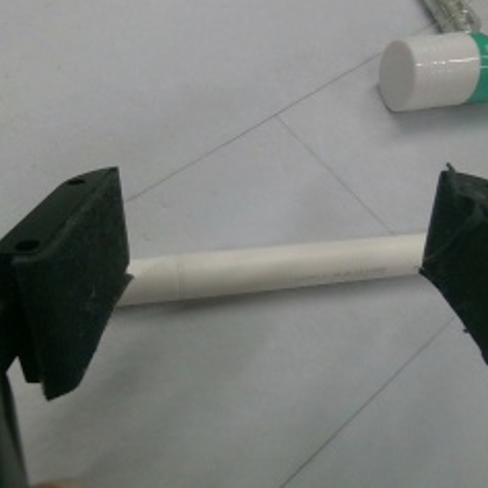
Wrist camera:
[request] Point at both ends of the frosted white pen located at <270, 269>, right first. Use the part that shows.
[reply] <427, 252> and <118, 285>
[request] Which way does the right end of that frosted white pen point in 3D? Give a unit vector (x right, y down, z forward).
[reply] (0.98, -0.10, 0.16)
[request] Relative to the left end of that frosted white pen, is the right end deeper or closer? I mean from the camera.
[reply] Deeper
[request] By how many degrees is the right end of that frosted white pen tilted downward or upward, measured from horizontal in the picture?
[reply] 6 degrees up
